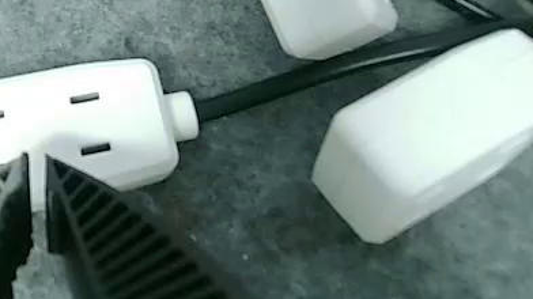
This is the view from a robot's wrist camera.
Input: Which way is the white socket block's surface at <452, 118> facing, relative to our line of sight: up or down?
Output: Up.
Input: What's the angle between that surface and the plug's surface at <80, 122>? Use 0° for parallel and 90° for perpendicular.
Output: 15 degrees.
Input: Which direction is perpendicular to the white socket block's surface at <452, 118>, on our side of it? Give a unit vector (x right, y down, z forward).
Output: [0.07, -0.29, -0.96]
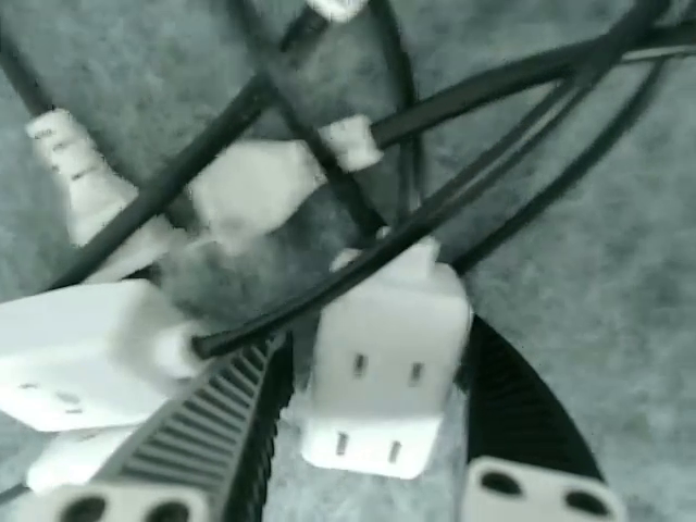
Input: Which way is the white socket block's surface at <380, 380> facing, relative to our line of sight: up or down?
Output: Down.
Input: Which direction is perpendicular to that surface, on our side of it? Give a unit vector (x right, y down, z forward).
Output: [-0.10, 0.38, -0.92]
